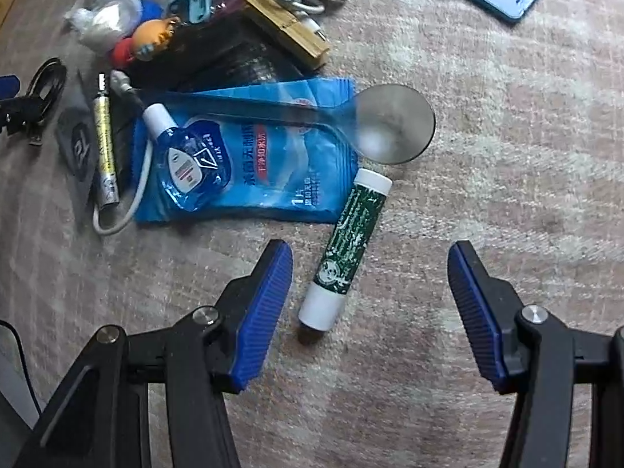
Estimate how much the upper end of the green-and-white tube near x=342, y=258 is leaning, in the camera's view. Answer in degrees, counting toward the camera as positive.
7
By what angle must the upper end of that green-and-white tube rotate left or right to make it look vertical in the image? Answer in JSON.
{"turn": "left", "degrees": 23}
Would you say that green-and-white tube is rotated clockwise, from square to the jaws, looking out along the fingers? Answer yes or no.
Yes.
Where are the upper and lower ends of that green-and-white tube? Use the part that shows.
x=378, y=172 and x=305, y=343
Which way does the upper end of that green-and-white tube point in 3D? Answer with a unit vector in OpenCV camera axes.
(0.39, -0.92, -0.08)
